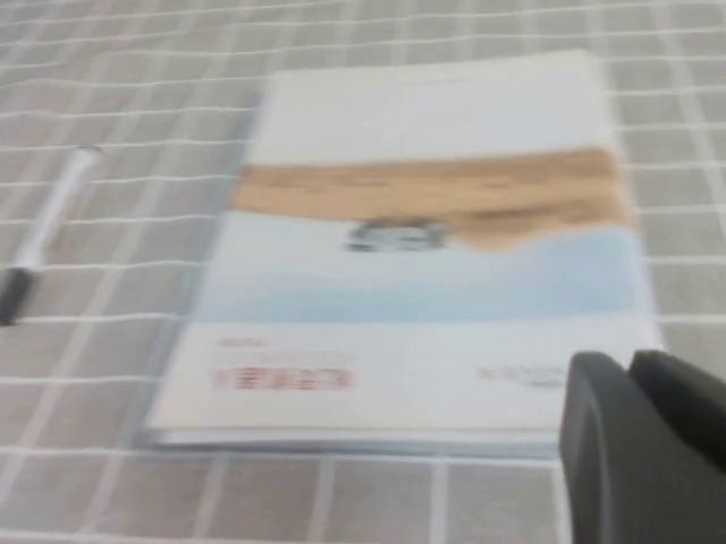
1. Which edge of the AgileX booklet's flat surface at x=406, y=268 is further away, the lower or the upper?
Upper.
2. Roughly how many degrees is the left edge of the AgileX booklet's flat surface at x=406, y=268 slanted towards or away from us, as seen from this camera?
5 deg away.
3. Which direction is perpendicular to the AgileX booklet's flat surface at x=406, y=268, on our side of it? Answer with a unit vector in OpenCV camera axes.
[-0.12, -0.68, -0.72]
